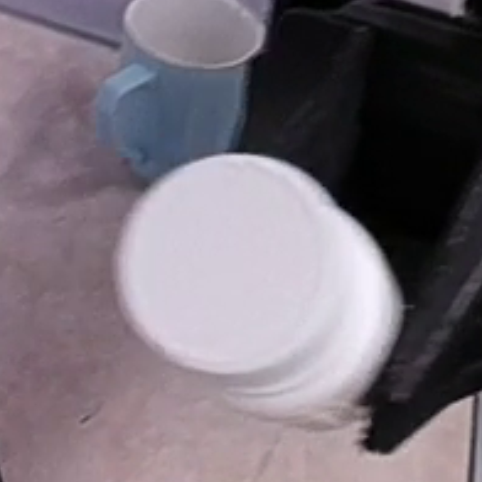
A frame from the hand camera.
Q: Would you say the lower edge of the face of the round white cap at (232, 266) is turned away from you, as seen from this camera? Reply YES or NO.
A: NO
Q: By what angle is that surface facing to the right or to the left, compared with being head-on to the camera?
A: 15 degrees left
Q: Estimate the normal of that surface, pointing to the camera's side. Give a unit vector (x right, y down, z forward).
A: x=-0.24, y=-0.22, z=-0.95
